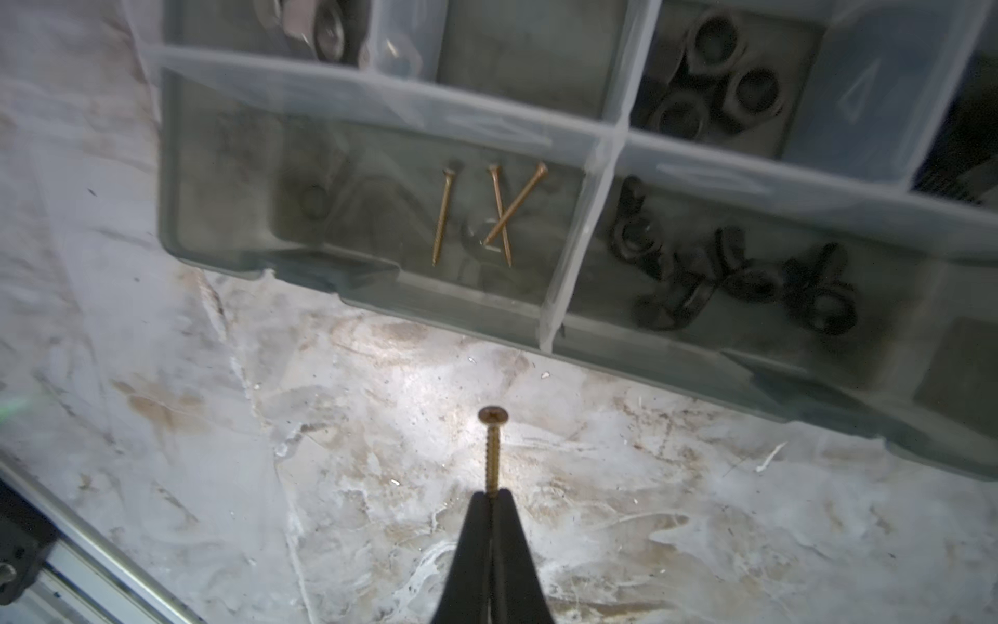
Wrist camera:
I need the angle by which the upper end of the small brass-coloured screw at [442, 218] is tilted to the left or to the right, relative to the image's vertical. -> right by 10 degrees
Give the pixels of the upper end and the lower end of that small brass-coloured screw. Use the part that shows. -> [451, 169] and [433, 265]
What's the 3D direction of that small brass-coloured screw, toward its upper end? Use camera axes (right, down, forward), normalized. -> (0.23, -0.95, -0.21)
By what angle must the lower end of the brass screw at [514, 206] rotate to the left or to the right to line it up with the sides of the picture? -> turn it right by 38 degrees
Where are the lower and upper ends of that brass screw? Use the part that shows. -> [484, 245] and [546, 165]
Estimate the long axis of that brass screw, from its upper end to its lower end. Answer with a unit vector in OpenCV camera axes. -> (-0.64, 0.72, 0.27)
